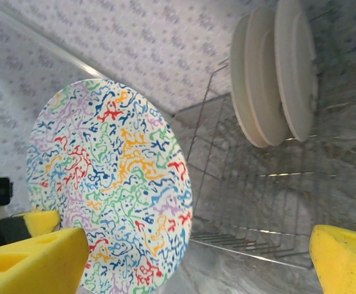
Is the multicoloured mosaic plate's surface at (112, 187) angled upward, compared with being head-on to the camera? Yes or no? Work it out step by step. Normal (right, down, forward): (-0.50, 0.10, -0.86)
Result: No.
